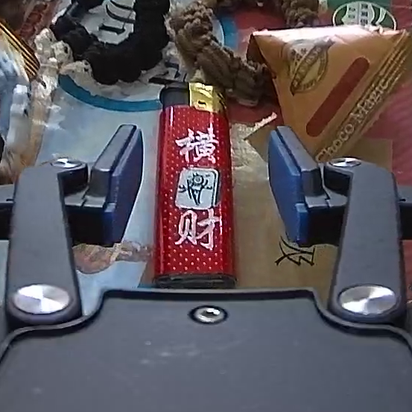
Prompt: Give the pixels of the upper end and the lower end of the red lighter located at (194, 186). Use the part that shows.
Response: (190, 83) and (198, 288)

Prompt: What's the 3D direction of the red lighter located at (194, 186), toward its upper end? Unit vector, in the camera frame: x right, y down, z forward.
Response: x=-0.05, y=-0.84, z=0.54

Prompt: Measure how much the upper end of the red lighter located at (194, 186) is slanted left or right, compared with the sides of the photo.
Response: left by 2°

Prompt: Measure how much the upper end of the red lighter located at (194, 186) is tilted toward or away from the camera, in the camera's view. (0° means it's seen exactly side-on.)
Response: away from the camera by 36°

